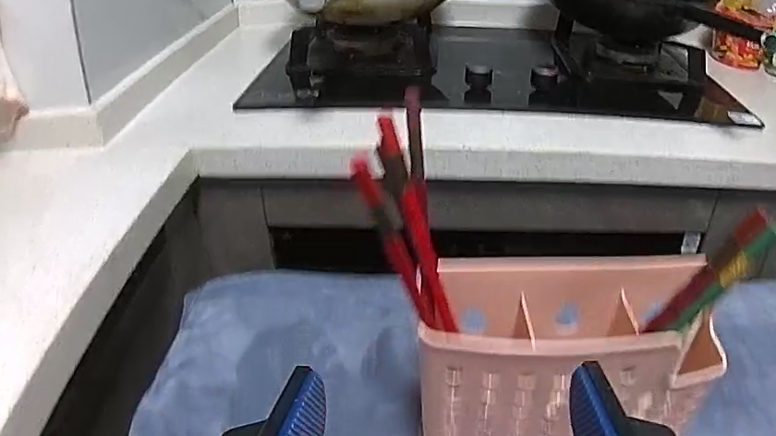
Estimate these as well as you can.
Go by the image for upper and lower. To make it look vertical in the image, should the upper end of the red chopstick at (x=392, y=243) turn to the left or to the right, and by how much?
turn it 24 deg right

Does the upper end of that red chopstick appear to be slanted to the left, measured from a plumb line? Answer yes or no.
yes

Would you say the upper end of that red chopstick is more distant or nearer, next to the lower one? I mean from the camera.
nearer

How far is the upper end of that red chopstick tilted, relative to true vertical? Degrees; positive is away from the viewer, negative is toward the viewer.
-5

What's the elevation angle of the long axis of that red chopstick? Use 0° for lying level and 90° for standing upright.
73 deg

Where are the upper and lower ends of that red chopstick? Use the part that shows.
(x=355, y=156) and (x=431, y=329)

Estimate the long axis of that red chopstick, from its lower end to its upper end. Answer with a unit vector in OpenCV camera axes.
[-0.31, -0.74, -0.60]

